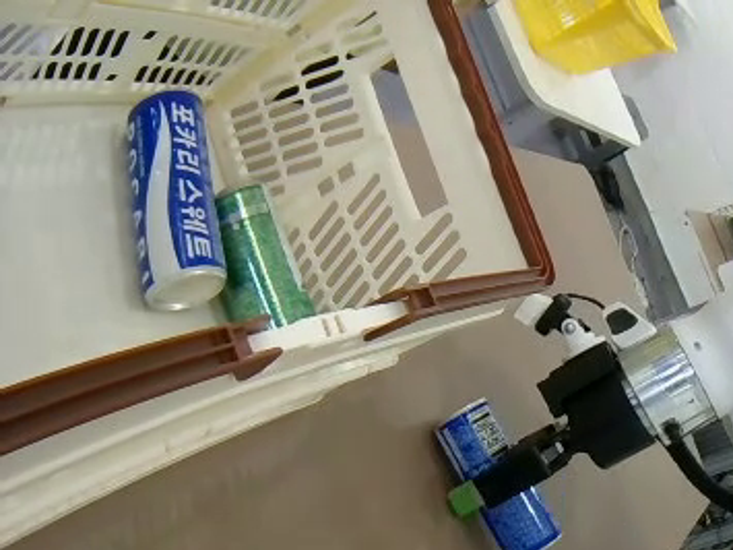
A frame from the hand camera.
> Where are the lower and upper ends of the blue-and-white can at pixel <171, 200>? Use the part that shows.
<186, 308> and <163, 91>
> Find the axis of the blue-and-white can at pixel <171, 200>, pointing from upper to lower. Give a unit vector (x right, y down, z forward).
[0.23, 0.93, -0.29]
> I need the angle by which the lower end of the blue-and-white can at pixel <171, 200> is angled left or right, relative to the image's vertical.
6 deg right
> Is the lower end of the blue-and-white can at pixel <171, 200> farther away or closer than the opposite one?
closer
